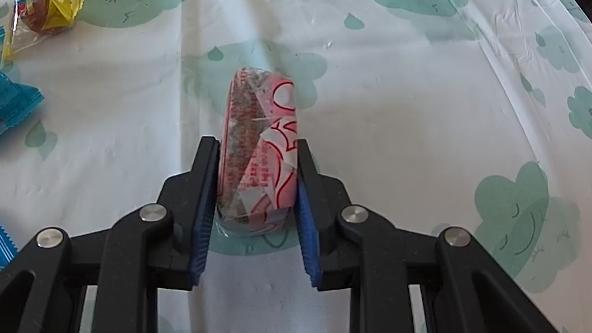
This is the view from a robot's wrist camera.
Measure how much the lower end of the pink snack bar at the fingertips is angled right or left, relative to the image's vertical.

Left by 2°.

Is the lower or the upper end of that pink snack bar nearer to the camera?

Lower.

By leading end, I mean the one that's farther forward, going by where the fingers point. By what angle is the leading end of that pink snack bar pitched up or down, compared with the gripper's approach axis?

Up by 41°.

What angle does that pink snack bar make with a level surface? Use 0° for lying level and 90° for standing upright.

5°.

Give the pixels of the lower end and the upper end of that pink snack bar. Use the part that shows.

x=256, y=234 and x=261, y=67

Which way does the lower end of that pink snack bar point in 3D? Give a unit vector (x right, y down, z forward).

x=0.02, y=0.96, z=-0.28

